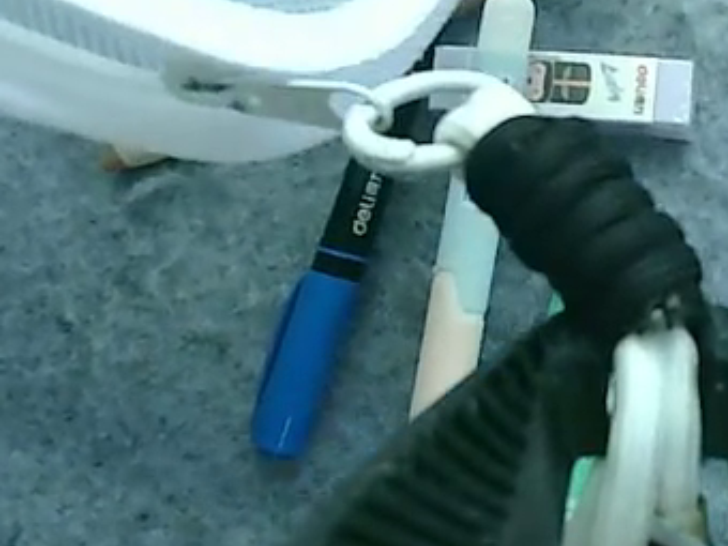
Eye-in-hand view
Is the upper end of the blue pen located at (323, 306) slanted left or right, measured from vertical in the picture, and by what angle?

Right by 21 deg

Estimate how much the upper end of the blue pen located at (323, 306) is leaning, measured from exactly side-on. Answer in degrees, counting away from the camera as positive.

-4

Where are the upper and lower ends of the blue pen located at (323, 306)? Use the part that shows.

(376, 168) and (266, 456)

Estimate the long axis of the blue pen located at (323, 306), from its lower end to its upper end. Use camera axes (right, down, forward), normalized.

x=0.32, y=-0.95, z=-0.03

